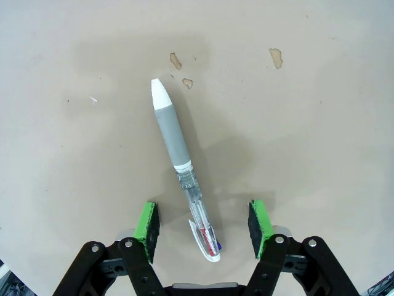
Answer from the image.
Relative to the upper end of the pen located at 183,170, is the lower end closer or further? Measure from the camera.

further

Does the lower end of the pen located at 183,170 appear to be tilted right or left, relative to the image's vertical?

right

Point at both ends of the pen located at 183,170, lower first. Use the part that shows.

214,262 and 155,78

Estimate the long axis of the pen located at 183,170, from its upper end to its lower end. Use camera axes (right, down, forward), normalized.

[0.25, 0.89, 0.37]

